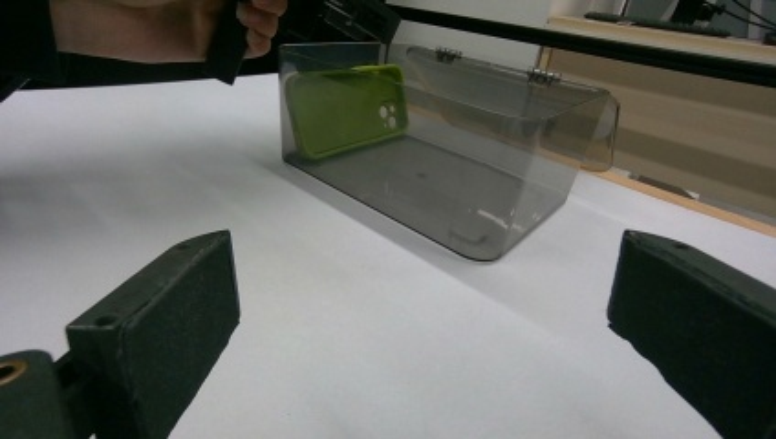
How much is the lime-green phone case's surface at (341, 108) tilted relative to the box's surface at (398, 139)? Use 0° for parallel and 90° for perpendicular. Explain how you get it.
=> Normal (right, down, forward): x=-0.66, y=0.33, z=-0.67
Other normal: x=-0.64, y=0.34, z=-0.69
Result: 1 degree
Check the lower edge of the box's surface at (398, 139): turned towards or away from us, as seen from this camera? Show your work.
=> Normal (right, down, forward): x=-0.64, y=0.34, z=-0.69
Result: away from us
